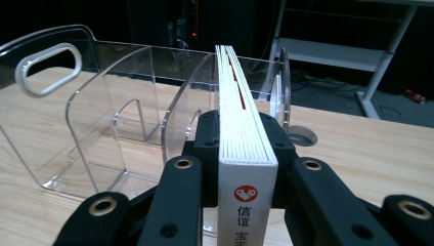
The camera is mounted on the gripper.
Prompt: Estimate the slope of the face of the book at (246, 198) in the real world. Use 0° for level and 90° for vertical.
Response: 78 deg

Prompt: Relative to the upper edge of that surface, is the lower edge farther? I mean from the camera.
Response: yep

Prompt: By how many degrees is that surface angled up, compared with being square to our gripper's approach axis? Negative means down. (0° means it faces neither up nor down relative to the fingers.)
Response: -7

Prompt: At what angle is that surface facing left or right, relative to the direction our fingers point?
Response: right by 1 deg

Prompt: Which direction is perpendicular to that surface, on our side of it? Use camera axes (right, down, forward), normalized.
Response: [0.01, 0.43, -0.91]

